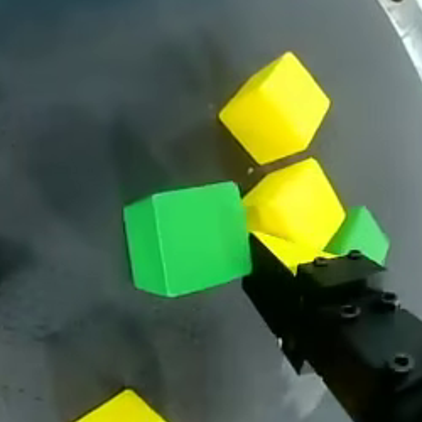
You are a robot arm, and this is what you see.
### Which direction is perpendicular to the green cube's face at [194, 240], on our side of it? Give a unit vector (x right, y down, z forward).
x=0.52, y=-0.08, z=-0.85

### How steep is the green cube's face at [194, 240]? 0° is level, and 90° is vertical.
2 degrees.

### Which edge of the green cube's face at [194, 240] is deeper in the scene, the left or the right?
The right edge.

